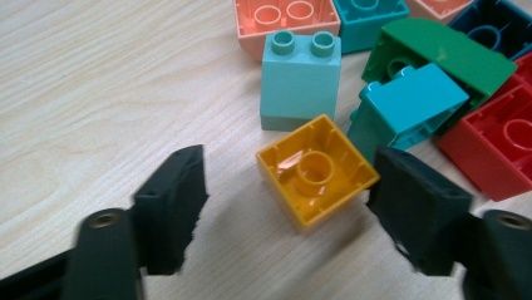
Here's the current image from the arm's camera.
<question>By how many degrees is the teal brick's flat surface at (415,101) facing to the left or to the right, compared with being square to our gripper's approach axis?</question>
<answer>7° left.</answer>
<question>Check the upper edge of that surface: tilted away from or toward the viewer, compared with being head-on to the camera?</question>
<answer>Away.</answer>
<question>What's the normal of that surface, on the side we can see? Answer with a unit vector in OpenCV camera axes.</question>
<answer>[-0.09, -0.39, -0.92]</answer>
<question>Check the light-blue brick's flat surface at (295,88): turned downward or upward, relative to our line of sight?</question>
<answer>Down.</answer>
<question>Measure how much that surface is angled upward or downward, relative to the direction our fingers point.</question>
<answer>3° down.</answer>
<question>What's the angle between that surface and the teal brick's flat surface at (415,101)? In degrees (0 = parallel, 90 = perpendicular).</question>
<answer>44°.</answer>
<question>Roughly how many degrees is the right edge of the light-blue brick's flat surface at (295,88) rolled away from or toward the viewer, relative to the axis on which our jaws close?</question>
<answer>7° toward.</answer>
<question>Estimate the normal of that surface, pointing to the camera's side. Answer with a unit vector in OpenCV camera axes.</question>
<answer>[-0.12, 0.35, -0.93]</answer>
